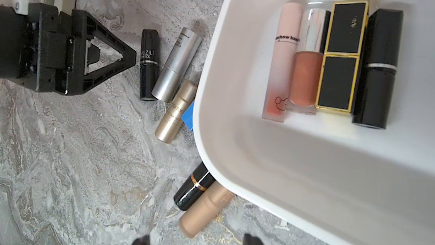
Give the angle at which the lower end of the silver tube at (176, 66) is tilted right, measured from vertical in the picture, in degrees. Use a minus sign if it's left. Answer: -27
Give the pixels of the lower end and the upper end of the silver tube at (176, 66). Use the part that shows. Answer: (158, 100) and (193, 31)
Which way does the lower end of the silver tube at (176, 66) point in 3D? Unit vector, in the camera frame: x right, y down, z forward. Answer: [-0.50, 0.85, 0.16]
